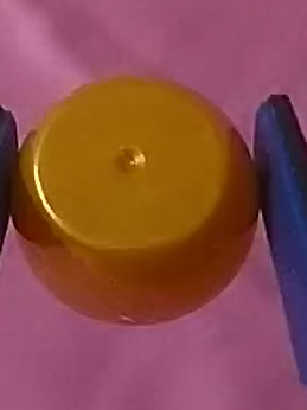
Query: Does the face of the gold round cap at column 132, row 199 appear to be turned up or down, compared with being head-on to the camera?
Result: up
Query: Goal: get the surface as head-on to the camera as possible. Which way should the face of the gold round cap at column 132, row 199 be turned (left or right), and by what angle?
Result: turn it 1° right
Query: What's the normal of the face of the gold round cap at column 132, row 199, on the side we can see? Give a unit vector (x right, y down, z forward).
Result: x=0.00, y=-0.37, z=-0.93
